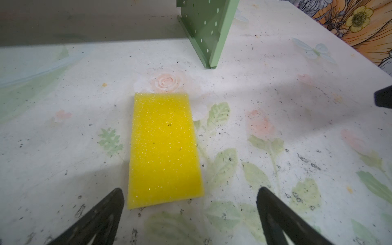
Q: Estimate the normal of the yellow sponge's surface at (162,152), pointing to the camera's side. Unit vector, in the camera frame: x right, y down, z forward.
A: x=0.20, y=-0.50, z=-0.84
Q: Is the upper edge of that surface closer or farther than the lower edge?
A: Farther
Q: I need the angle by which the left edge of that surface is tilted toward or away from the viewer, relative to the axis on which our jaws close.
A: 9° toward
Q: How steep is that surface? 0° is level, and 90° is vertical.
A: 1°
